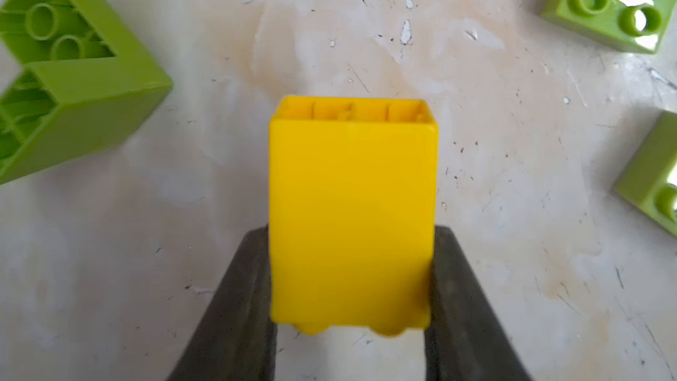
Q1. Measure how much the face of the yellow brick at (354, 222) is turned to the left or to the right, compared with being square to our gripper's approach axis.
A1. 3 deg left

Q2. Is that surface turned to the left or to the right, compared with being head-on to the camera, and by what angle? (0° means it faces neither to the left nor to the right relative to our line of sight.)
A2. 1 deg left

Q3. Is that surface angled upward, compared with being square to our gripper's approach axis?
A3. yes

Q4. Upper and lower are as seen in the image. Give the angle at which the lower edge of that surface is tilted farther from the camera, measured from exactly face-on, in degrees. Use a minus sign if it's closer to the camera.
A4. 30

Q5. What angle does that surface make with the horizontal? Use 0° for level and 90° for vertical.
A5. 11 deg

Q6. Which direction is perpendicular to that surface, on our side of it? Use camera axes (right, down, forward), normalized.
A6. x=-0.05, y=0.45, z=-0.89

